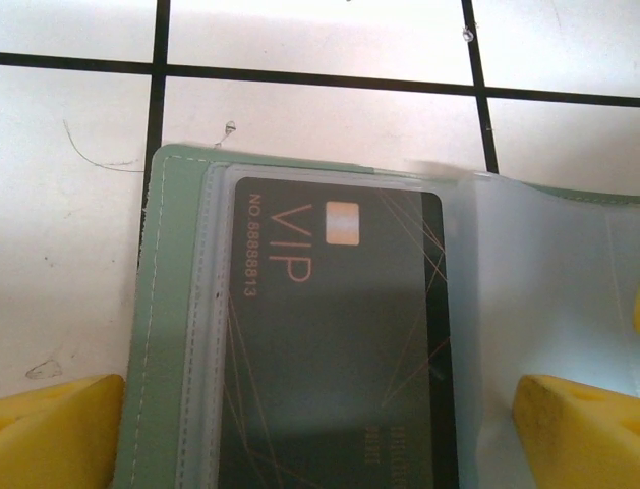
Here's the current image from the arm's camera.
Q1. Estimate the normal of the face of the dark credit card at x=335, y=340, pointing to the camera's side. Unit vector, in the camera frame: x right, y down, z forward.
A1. [0.20, -0.27, -0.94]

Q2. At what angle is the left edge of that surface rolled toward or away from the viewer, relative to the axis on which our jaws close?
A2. toward by 11 degrees

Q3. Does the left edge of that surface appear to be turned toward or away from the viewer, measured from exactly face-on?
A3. toward

